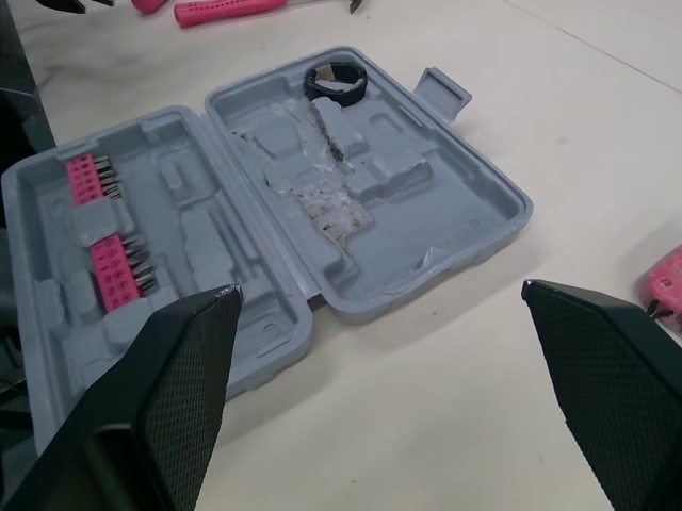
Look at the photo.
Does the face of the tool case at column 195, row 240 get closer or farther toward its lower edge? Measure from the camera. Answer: Closer
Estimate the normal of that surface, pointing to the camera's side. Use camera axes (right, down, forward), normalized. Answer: [-0.06, -0.57, -0.82]
